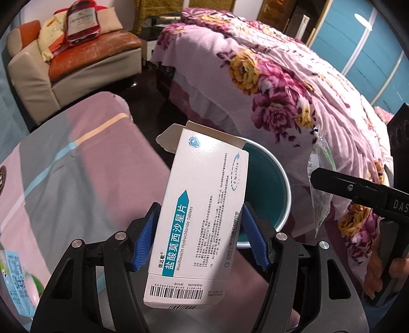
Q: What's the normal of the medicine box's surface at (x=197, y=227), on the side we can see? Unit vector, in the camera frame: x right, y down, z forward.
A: [0.37, -0.29, -0.88]
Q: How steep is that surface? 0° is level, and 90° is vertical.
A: 14 degrees.
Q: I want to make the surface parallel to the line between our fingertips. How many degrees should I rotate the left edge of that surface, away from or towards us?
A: Turn it 20 degrees away from us.
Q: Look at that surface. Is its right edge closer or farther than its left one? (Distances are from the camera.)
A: Farther.
